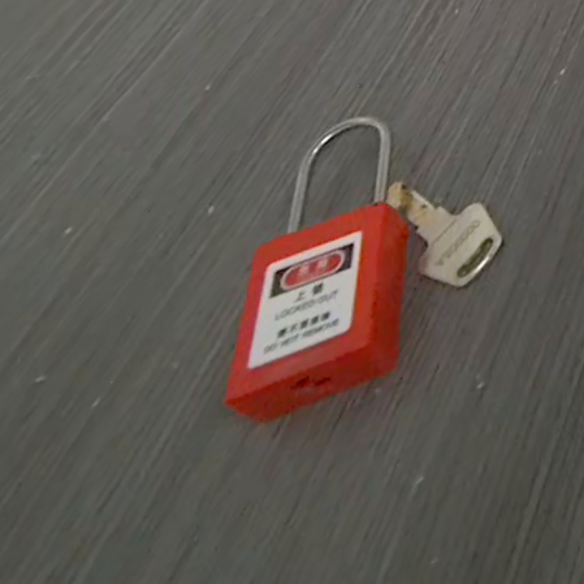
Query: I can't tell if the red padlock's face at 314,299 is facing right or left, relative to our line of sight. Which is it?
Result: left
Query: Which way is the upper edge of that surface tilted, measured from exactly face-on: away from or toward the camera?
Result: away
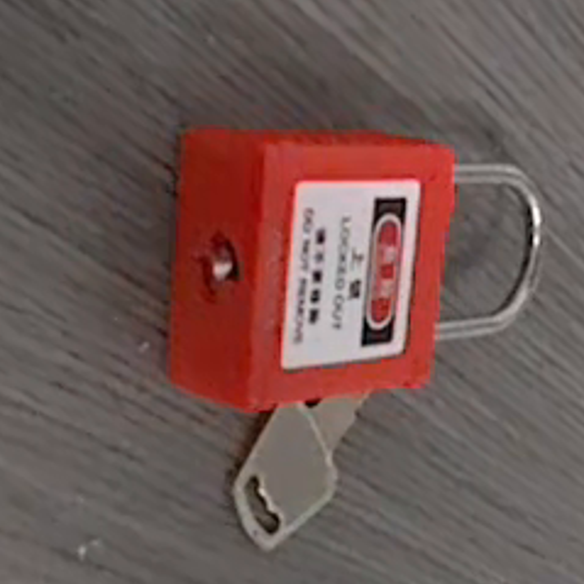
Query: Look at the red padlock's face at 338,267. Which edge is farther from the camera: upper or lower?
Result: lower
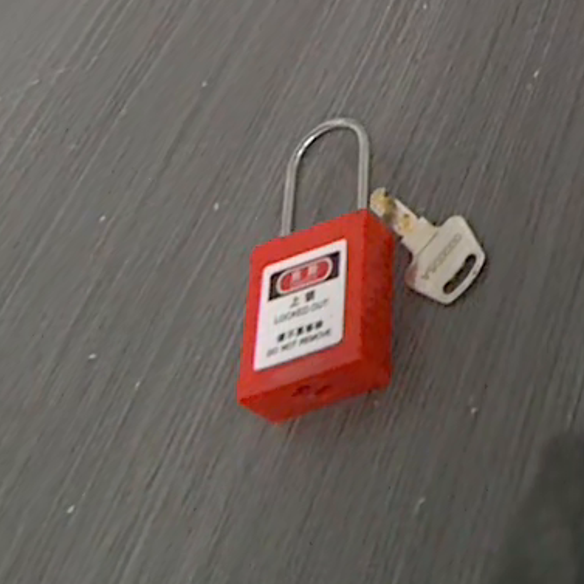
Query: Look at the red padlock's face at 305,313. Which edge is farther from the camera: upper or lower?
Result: upper
